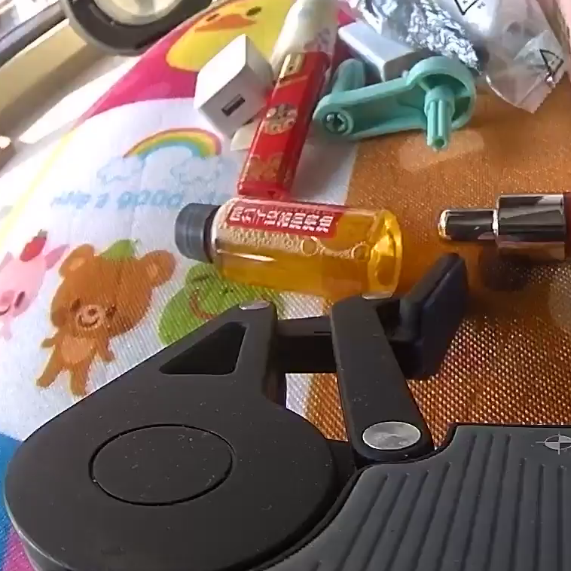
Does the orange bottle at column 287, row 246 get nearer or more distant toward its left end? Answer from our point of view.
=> more distant
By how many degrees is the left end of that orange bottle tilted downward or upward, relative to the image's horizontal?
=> 7 degrees up
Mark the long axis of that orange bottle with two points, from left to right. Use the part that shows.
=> column 174, row 229 and column 401, row 259
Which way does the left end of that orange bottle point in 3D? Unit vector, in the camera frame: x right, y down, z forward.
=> [-0.90, -0.11, 0.42]
